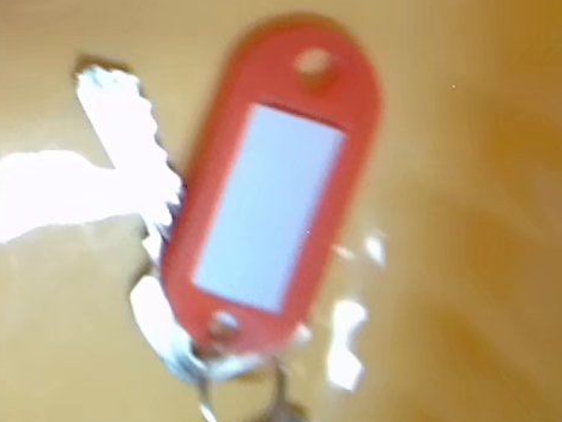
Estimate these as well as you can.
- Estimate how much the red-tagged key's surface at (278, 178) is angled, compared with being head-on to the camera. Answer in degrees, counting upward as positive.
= -29
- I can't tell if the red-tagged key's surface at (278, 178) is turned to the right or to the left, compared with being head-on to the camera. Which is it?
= right
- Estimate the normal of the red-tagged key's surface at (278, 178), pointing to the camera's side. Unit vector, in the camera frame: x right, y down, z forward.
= x=0.40, y=0.47, z=-0.79
